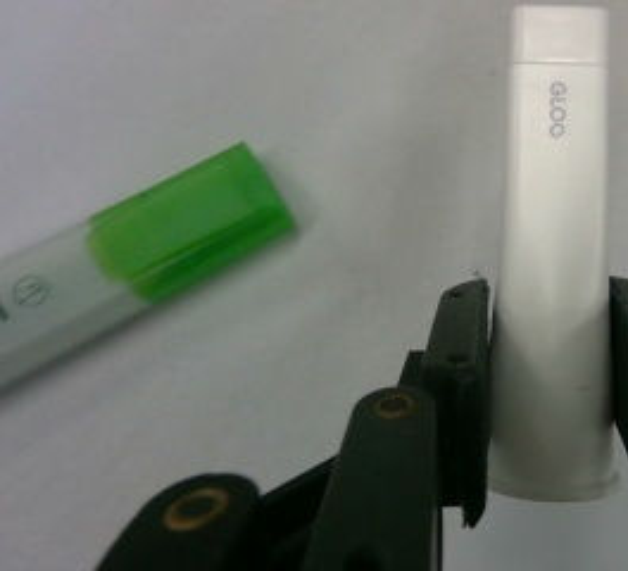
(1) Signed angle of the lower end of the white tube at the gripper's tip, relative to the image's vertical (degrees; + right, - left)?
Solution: 0
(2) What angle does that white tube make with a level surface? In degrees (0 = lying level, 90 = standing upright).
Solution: 3 degrees
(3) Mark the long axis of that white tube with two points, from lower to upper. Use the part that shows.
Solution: <555, 501> and <551, 6>
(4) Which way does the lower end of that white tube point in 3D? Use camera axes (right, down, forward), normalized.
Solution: x=-0.02, y=1.00, z=-0.06
